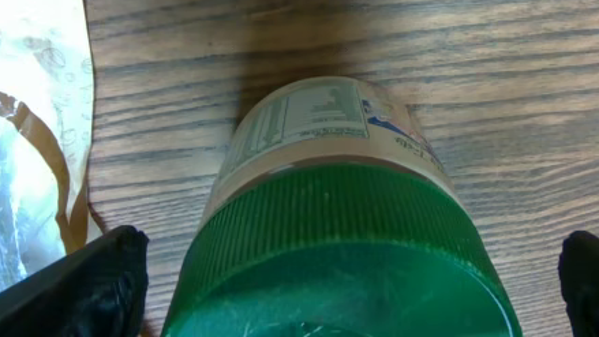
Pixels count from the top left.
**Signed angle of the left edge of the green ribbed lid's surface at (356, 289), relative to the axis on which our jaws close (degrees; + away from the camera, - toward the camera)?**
-7

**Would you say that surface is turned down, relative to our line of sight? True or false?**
True.

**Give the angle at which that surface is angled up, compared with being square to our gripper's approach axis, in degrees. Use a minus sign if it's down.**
17

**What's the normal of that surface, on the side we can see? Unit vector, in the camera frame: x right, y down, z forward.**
(-0.02, 0.30, -0.95)

